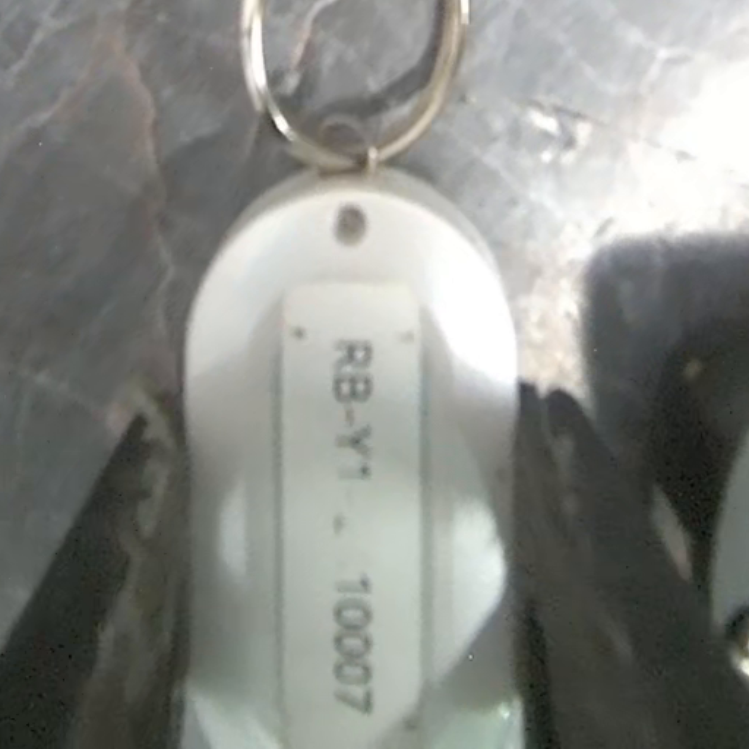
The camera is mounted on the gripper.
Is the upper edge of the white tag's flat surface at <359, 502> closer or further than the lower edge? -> closer
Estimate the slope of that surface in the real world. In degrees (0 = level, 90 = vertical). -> 6 deg
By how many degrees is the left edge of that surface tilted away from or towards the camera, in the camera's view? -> 3 deg towards
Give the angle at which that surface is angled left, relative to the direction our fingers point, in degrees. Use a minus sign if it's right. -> -2
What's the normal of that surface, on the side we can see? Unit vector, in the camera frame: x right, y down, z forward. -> (0.06, 0.39, -0.92)
